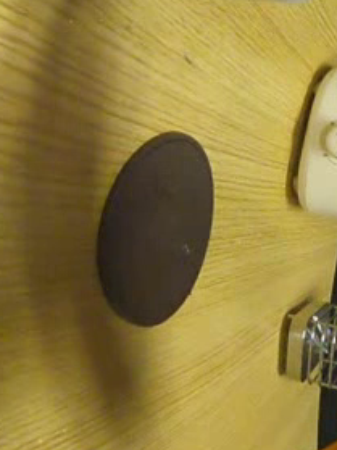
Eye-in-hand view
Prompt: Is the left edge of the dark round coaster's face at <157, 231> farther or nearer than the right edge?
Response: nearer

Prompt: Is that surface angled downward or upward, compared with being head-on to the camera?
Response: down

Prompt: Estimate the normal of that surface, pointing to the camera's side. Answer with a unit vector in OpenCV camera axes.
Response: x=0.82, y=0.24, z=-0.51

